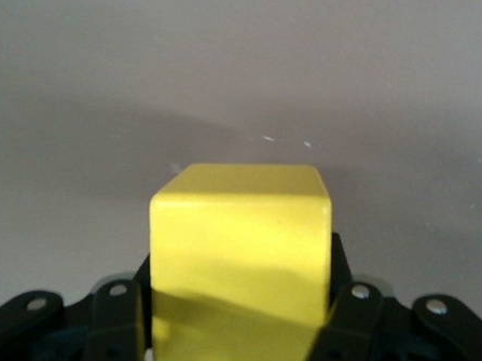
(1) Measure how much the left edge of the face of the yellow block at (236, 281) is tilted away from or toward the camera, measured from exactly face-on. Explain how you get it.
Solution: Normal (right, down, forward): [-0.06, 0.19, -0.98]
Result: away by 4 degrees
